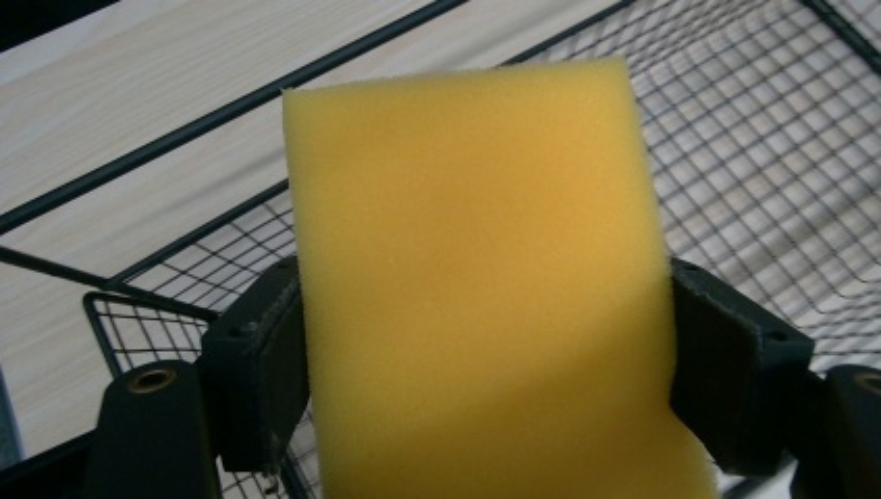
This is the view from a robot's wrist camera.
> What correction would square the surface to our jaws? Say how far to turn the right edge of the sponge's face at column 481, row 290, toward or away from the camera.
Turn it toward the camera by 3°
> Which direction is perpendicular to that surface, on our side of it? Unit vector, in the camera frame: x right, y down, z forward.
(0.06, -0.07, -1.00)
